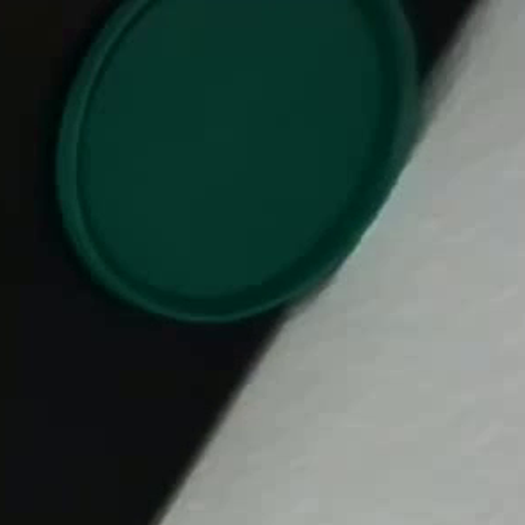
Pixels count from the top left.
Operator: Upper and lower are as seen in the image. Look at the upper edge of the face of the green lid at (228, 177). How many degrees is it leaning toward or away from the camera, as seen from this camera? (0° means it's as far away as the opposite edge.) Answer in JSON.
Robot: {"direction": "toward", "degrees": 7}
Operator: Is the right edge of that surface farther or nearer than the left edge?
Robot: Farther
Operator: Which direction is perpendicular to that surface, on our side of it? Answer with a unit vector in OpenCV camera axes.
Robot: [0.56, 0.16, -0.81]
